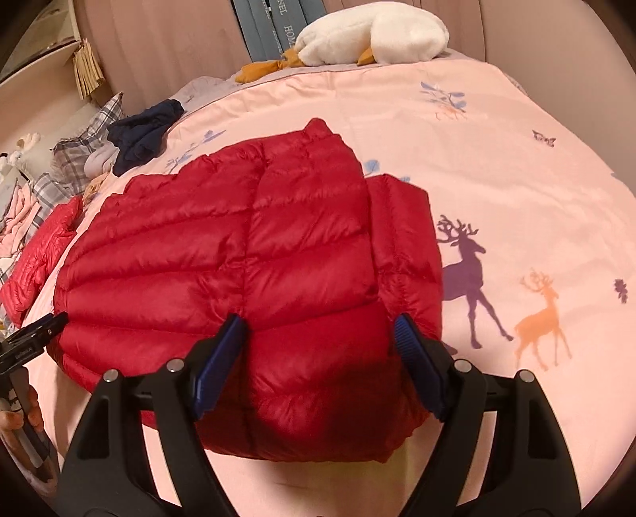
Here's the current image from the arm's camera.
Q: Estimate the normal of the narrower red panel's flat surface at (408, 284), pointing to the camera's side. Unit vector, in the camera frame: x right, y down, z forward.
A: [0.18, -0.50, -0.85]
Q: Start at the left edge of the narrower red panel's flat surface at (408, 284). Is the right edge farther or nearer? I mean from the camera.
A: farther
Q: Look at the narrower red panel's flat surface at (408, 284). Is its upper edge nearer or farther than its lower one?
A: farther
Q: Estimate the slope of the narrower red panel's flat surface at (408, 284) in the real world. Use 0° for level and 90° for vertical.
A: 25 deg
